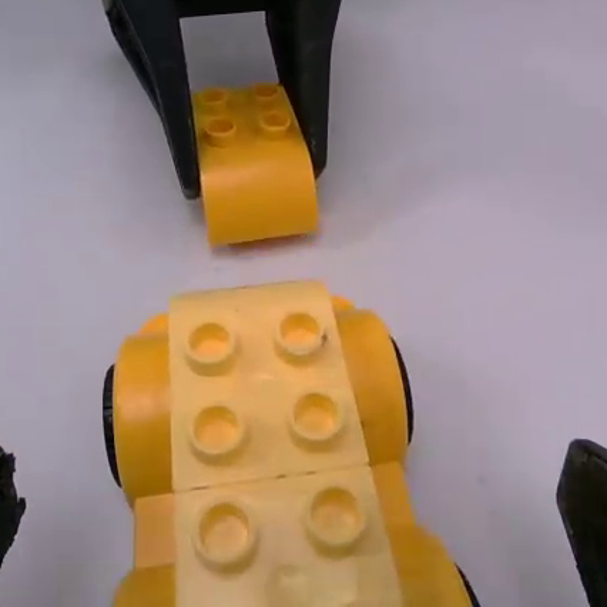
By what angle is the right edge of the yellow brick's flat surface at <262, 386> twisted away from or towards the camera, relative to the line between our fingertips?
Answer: 1 degree away
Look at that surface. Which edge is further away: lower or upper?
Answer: upper
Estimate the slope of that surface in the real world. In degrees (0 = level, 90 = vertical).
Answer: 2 degrees
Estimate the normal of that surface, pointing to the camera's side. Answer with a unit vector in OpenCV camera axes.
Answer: (0.03, -0.61, -0.80)
